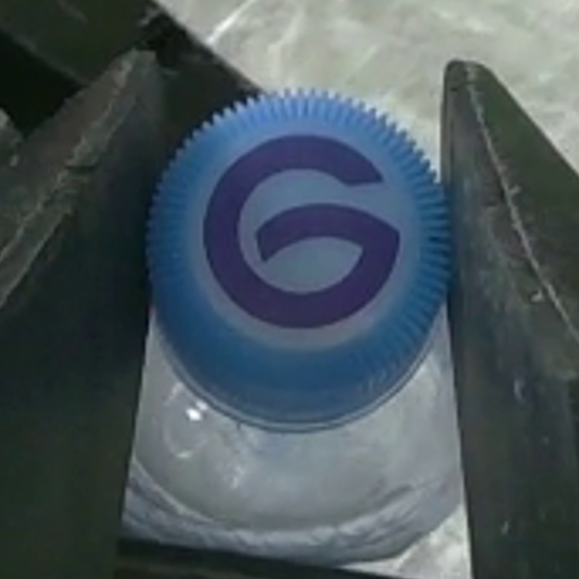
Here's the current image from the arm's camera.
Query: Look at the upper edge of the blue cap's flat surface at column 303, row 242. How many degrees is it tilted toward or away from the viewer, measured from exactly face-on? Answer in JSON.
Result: {"direction": "away", "degrees": 2}
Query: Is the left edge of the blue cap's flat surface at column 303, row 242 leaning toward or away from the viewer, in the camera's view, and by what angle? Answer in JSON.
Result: {"direction": "away", "degrees": 1}
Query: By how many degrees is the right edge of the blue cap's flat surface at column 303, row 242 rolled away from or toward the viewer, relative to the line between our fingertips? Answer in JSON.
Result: {"direction": "away", "degrees": 2}
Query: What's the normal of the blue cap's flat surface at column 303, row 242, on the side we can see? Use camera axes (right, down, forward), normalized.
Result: (-0.03, 0.00, -1.00)
